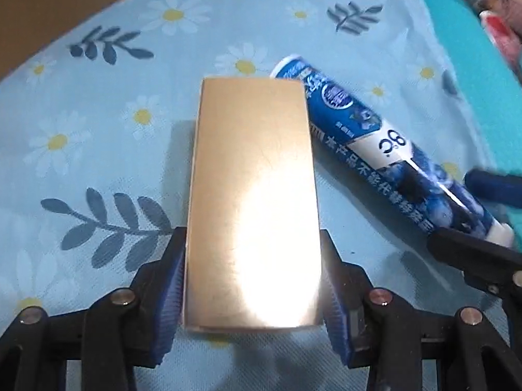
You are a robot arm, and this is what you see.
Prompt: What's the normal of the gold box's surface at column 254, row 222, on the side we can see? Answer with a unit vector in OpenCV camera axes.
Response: [0.10, -0.31, -0.95]

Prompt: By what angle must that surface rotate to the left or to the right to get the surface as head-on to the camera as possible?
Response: turn it 5 degrees left

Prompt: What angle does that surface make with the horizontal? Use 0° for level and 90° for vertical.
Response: 4 degrees

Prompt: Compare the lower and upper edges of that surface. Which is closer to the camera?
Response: lower

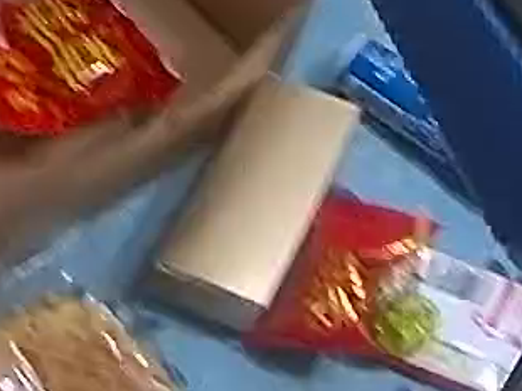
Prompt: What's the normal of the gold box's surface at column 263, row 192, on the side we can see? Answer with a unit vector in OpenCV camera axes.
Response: [0.18, -0.44, -0.88]

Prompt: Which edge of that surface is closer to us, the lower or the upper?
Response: lower

